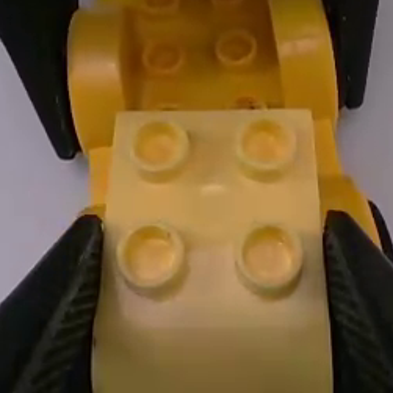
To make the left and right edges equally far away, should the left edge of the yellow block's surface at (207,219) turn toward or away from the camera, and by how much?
Turn it 3 degrees toward the camera.

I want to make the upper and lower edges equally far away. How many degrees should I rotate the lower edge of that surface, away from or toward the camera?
Turn it 17 degrees away from the camera.

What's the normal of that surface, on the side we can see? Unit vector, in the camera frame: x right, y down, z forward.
(-0.06, -0.32, -0.94)

